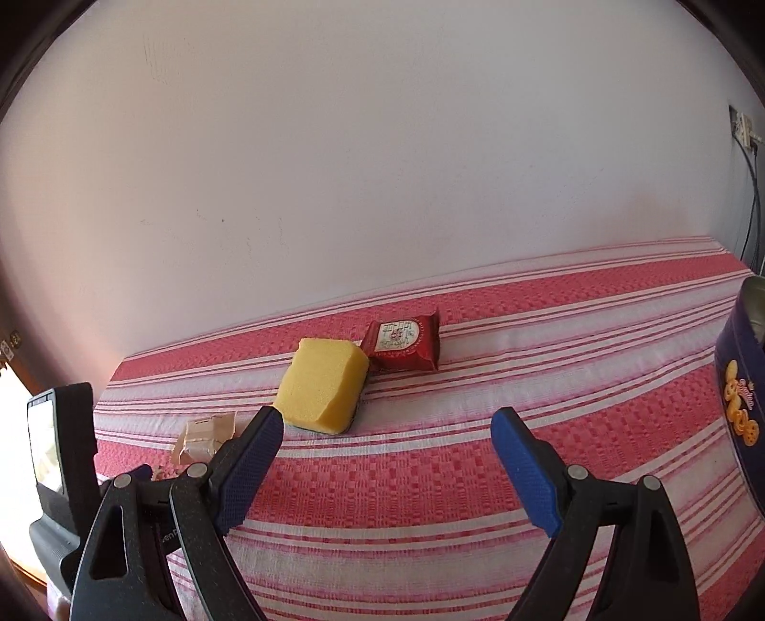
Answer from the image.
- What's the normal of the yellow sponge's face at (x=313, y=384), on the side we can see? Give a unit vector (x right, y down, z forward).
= [-0.33, -0.61, -0.72]
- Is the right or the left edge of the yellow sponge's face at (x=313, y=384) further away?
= left
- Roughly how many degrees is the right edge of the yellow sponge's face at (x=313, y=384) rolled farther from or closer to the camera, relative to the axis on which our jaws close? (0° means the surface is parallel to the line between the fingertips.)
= closer by 19 degrees
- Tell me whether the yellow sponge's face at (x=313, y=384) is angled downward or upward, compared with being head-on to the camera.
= up
